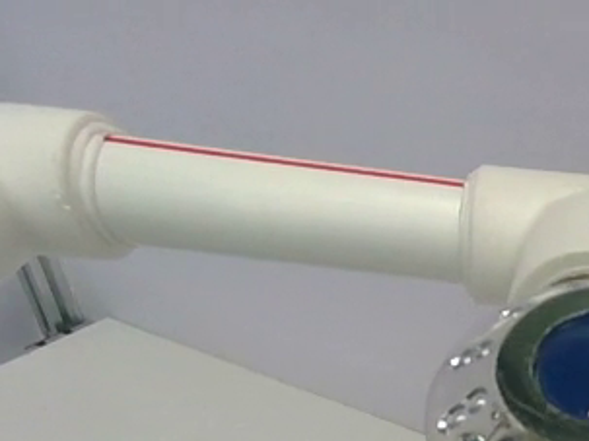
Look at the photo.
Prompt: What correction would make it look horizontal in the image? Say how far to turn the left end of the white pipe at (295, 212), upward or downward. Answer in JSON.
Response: {"turn": "down", "degrees": 7}

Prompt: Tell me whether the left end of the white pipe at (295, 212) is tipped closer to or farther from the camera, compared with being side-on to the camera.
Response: farther

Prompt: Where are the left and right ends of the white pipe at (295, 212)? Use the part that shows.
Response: (95, 187) and (463, 233)

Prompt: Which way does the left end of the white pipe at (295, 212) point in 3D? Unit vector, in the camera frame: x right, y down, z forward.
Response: [-0.95, -0.06, 0.31]

